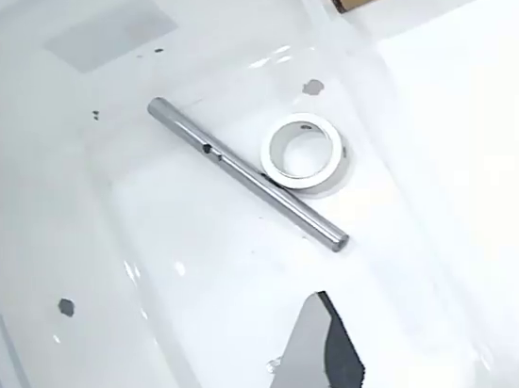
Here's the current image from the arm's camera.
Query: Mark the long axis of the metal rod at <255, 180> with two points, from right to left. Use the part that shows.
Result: <343, 245> and <150, 102>
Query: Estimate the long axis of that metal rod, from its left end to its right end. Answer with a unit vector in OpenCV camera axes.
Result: (0.65, 0.57, -0.50)
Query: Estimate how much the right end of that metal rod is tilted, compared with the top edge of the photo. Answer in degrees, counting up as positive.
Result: -37
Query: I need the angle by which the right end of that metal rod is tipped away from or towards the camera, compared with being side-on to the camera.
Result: towards the camera by 33°
